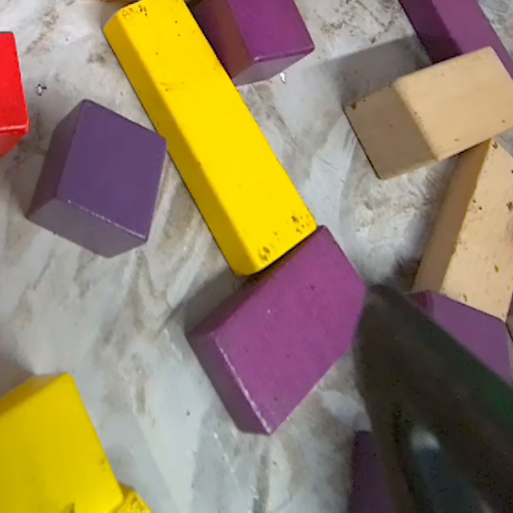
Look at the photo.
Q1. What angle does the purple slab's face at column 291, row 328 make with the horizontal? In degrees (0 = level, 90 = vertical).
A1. 3°

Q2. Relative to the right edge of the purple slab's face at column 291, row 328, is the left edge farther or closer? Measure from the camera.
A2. closer

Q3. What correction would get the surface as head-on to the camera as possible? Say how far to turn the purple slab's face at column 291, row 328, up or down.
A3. turn it 7° down

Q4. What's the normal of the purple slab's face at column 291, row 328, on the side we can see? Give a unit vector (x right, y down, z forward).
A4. (0.53, -0.17, -0.83)

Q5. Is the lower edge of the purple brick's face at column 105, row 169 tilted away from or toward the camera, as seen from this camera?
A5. toward

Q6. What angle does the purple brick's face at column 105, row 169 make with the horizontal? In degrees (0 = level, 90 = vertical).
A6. 3°

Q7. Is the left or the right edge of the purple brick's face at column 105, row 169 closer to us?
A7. left

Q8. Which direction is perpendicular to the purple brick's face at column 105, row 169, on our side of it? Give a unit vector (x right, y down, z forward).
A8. (0.60, -0.13, -0.79)

